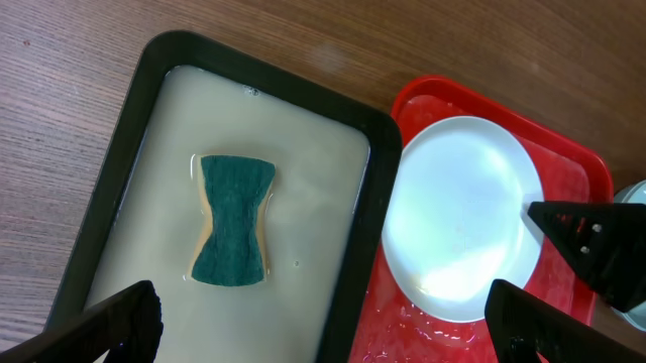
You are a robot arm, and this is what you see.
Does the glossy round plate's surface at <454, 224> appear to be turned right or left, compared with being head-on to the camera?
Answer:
Right.
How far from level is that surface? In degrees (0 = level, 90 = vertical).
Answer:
2°.
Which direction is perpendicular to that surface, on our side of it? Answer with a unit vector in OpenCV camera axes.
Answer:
(0.31, -0.01, -0.95)
